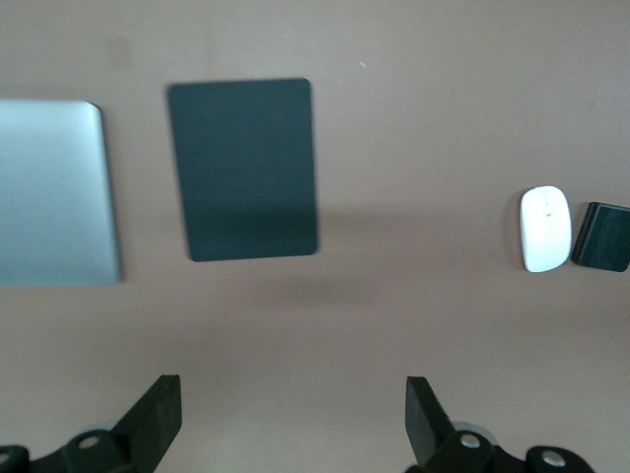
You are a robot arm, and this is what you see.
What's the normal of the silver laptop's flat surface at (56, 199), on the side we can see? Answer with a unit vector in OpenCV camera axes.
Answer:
(0.05, 0.25, -0.97)
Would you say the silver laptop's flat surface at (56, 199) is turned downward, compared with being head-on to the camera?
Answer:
Yes
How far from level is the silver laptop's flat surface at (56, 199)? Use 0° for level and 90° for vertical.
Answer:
0 degrees
